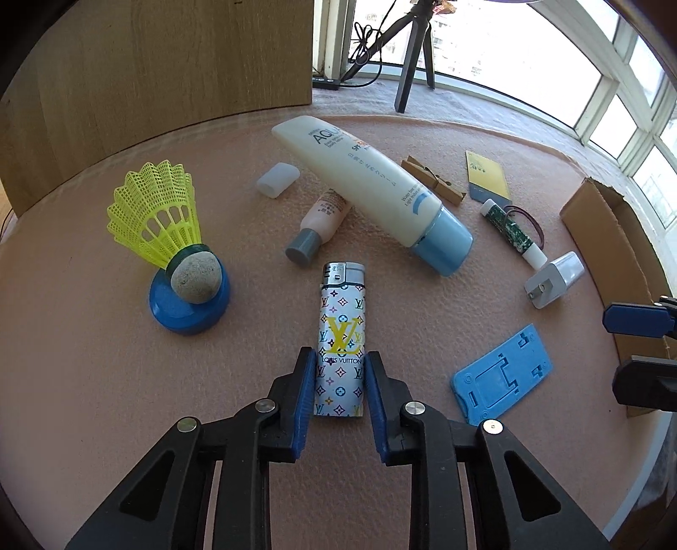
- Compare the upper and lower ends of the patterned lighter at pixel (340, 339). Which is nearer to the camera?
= lower
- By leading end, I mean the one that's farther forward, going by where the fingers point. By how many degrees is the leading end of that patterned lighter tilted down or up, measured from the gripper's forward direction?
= 47 deg up
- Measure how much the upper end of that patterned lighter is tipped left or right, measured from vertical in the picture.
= 3 deg right
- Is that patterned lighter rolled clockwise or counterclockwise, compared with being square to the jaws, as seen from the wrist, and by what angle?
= 4 deg clockwise
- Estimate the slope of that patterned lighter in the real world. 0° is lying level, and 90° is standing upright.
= 0 deg
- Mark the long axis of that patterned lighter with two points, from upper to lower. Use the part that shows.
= (344, 262) and (335, 417)
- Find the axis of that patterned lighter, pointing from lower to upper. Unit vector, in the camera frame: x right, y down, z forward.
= [0.06, -0.86, 0.51]
